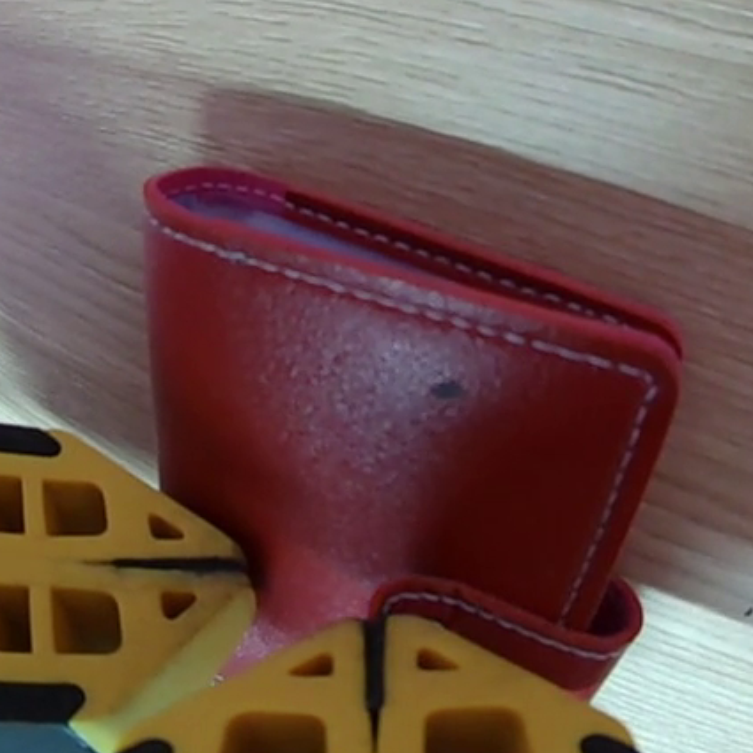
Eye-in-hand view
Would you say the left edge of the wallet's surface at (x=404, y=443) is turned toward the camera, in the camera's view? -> no
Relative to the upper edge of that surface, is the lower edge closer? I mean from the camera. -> no
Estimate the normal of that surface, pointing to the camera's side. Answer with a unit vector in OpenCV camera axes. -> x=-0.49, y=0.41, z=-0.77
